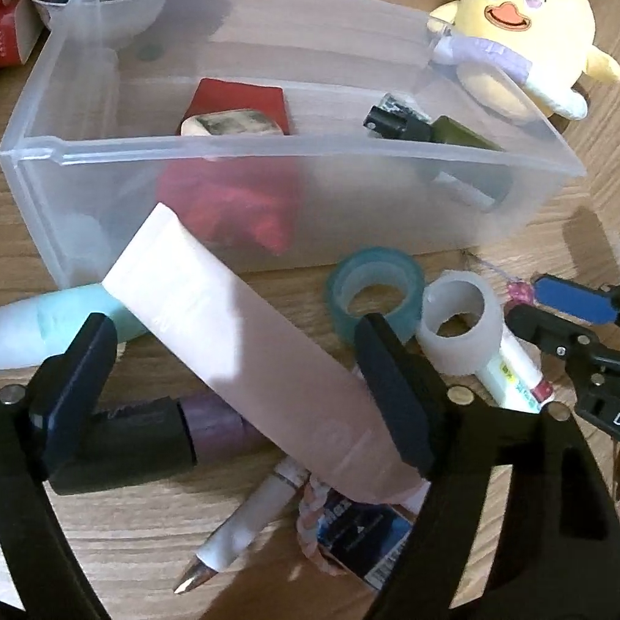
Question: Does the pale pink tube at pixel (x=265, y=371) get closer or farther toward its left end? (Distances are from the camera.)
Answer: closer

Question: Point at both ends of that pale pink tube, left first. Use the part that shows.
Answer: (x=129, y=231) and (x=411, y=495)

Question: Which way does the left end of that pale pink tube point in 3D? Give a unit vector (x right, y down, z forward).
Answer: (-0.70, -0.69, -0.17)

